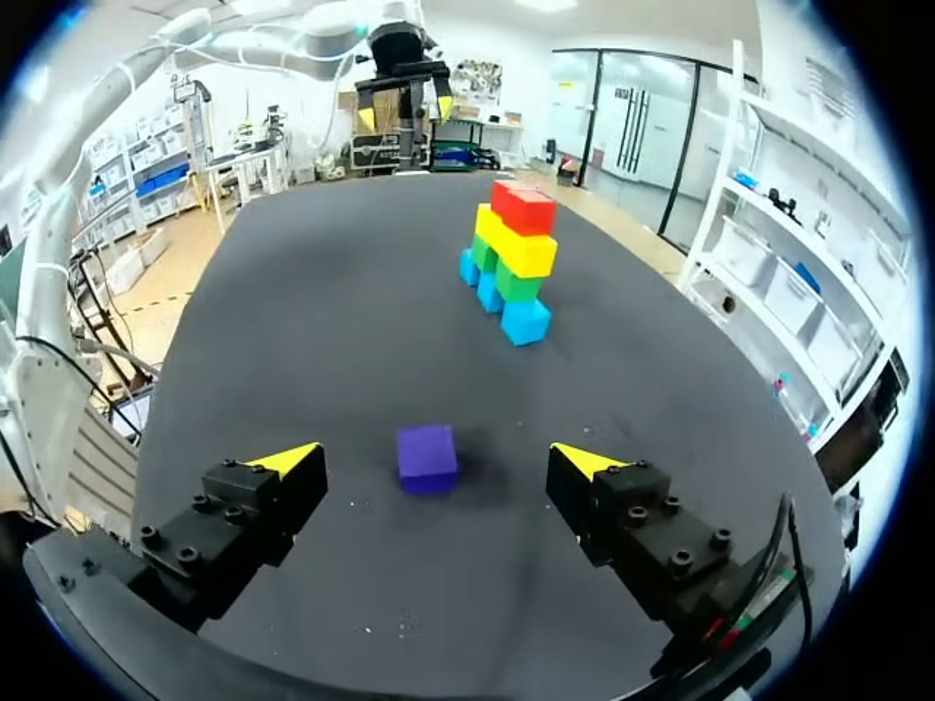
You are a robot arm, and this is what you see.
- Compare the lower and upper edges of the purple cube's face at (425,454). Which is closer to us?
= lower
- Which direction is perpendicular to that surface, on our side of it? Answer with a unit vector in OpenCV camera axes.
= x=0.11, y=-0.70, z=-0.71
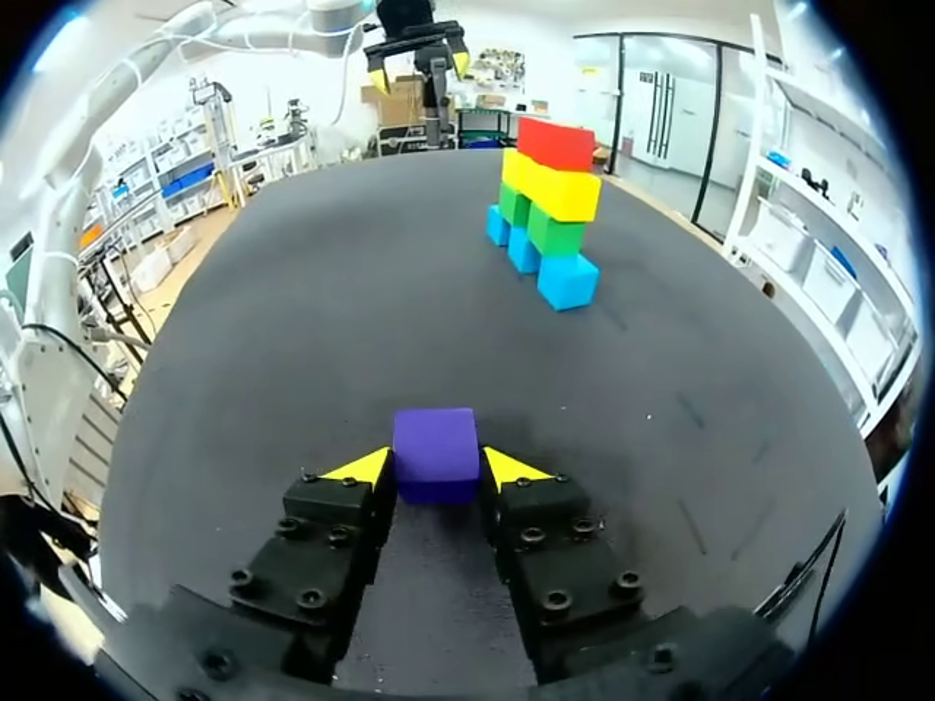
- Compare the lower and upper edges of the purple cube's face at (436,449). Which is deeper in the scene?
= upper
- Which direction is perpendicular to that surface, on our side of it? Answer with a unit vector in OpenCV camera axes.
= x=0.05, y=-0.62, z=-0.78
